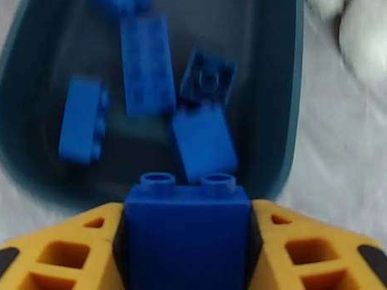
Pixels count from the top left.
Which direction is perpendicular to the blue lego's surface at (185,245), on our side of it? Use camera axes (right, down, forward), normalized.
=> x=0.00, y=0.16, z=-0.99
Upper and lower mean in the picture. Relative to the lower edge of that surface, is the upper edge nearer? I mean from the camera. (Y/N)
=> Y
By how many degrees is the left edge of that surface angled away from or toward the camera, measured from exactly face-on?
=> 2 degrees away from the camera.
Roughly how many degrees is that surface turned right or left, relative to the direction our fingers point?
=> 2 degrees left.
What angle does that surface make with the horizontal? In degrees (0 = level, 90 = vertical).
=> 19 degrees.
